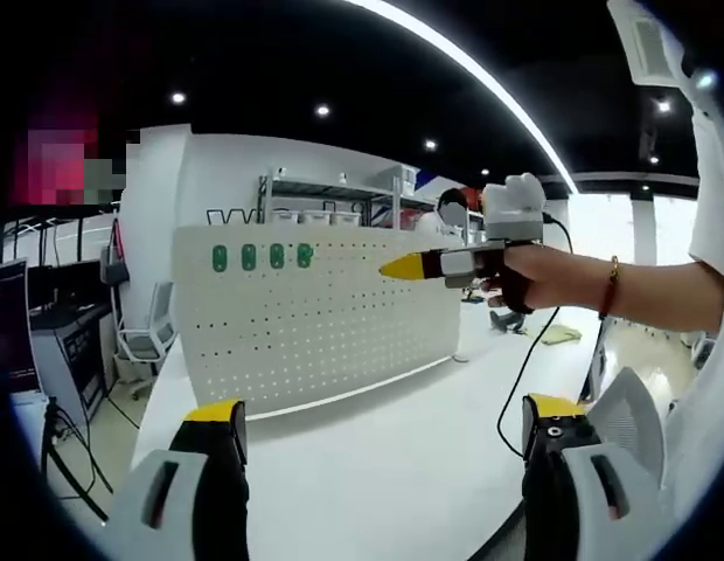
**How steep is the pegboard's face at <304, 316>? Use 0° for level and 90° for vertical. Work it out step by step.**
Normal (right, down, forward): (0.52, 0.09, -0.85)
Up: (-0.01, -0.99, -0.10)
Result: 90 deg

